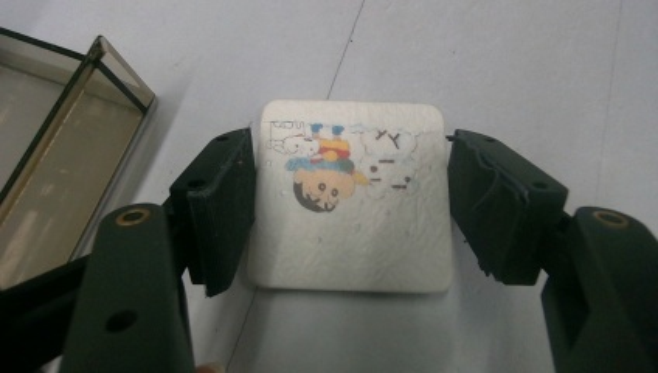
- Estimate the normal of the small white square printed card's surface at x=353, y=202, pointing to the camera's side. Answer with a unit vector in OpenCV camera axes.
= x=0.01, y=-0.24, z=-0.97
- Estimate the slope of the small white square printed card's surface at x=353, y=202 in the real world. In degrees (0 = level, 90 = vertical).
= 2°
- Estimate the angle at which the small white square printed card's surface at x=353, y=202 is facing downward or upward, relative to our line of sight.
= 11° upward
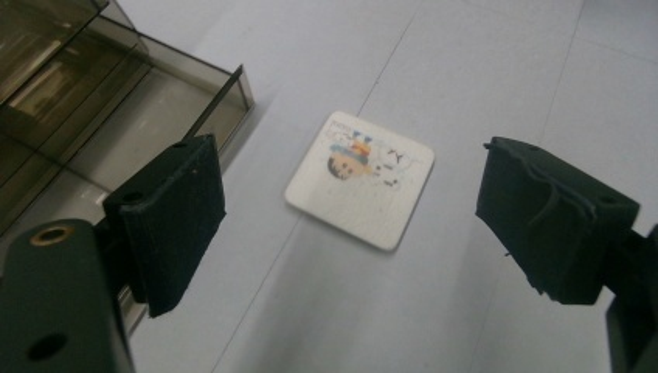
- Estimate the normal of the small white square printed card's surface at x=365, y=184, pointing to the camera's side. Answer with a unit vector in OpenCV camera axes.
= x=-0.01, y=-0.37, z=-0.93
